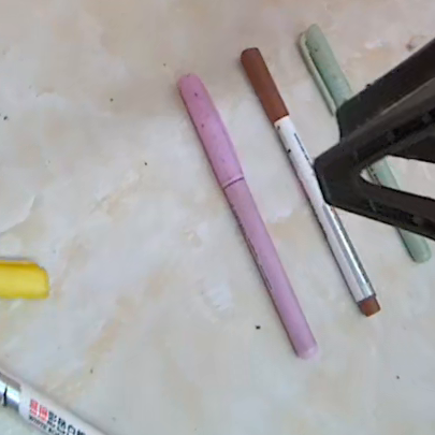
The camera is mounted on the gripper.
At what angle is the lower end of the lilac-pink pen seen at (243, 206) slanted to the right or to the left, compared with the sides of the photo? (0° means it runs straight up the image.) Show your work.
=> Ends: lower (309, 358); upper (186, 74)
Result: 23 degrees to the right
